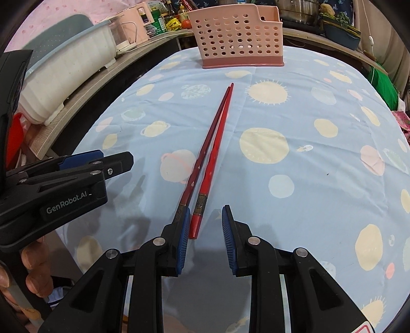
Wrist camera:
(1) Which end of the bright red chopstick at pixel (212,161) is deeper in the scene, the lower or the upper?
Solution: upper
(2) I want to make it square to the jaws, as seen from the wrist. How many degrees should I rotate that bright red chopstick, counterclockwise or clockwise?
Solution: turn it 19° counterclockwise
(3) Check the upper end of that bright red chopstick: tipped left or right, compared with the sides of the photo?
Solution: right
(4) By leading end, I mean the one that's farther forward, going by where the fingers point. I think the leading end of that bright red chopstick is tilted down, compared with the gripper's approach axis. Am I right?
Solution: no
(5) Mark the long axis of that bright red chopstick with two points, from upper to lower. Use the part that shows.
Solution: (232,83) and (191,239)
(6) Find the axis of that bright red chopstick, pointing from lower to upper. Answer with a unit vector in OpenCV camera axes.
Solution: x=0.24, y=-0.82, z=0.51
